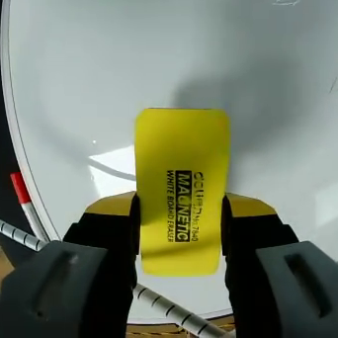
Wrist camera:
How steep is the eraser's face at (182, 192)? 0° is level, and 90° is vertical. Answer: 3 degrees
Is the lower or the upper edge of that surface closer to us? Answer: upper
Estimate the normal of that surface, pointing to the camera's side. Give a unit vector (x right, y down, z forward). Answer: [-0.04, 0.25, -0.97]
